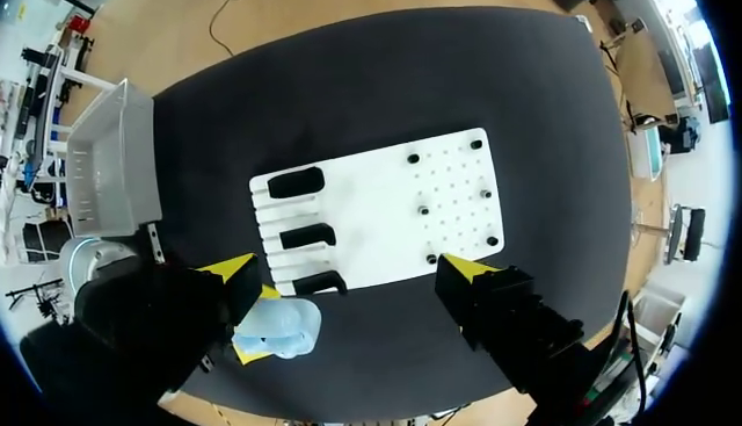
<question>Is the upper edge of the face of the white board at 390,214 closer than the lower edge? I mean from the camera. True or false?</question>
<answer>true</answer>
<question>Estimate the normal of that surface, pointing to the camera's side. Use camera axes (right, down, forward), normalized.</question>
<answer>[-0.01, 0.14, -0.99]</answer>
